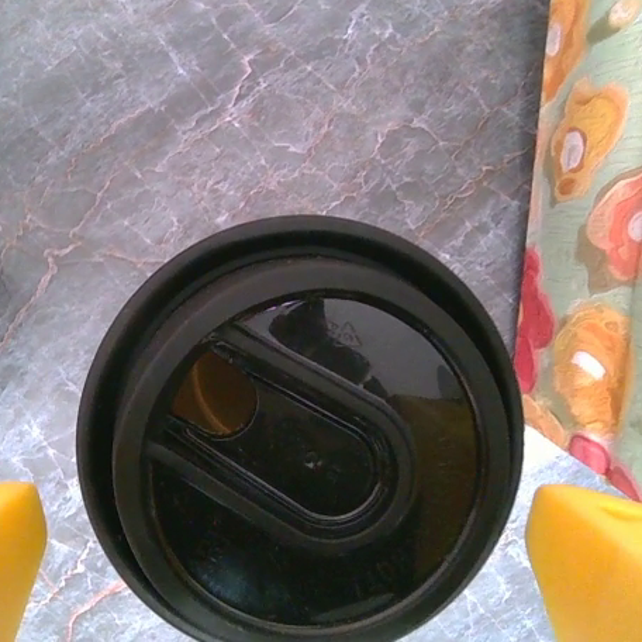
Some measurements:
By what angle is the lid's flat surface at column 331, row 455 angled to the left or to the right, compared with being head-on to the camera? 9° right
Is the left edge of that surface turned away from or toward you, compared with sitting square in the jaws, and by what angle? 5° toward
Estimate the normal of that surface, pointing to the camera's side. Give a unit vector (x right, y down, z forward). x=0.14, y=0.07, z=-0.99
